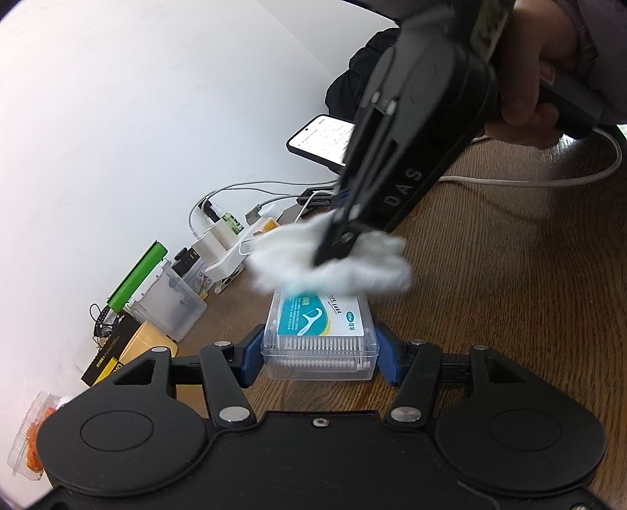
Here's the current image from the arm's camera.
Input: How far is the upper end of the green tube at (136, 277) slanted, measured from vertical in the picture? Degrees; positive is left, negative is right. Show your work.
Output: Ends: upper (163, 246); lower (111, 309)
Result: -39
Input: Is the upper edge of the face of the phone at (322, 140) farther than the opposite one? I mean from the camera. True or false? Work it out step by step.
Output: Normal (right, down, forward): (-0.21, -0.48, -0.85)
Result: true
